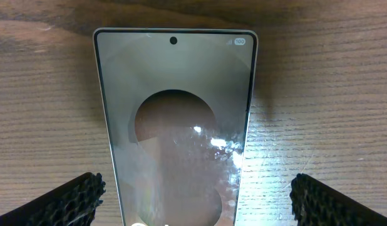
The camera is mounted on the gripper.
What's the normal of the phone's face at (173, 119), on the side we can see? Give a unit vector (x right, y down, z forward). (-0.02, 0.36, -0.93)
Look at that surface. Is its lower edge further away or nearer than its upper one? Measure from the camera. Further away.
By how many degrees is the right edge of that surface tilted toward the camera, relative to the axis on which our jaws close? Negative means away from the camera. 0
